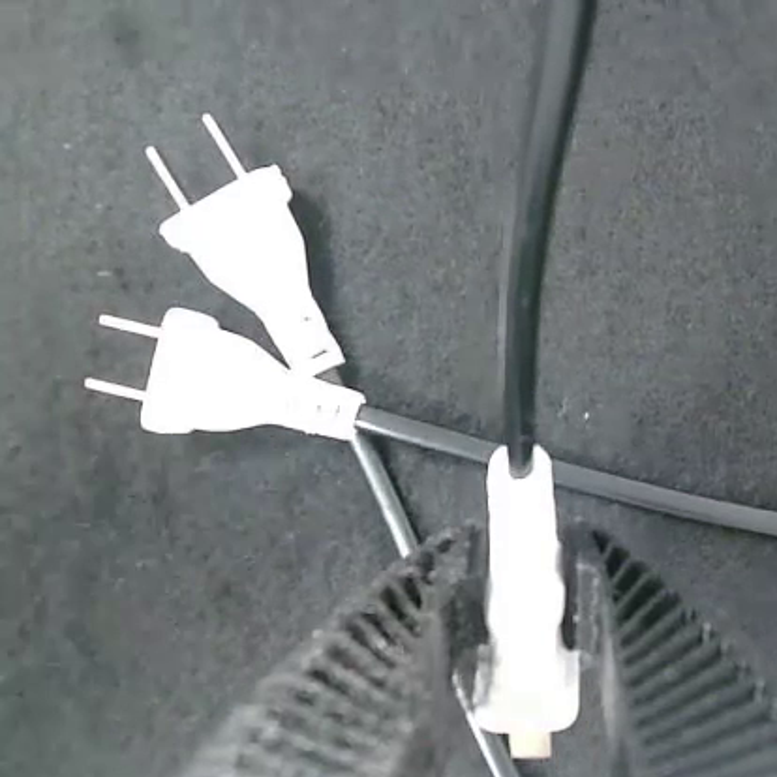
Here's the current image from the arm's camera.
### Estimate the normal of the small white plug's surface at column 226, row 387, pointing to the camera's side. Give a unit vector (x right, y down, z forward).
x=-0.25, y=0.11, z=-0.96

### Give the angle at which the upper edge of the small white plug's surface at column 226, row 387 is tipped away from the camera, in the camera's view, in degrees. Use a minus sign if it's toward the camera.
-7

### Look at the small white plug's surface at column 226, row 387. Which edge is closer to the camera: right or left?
right

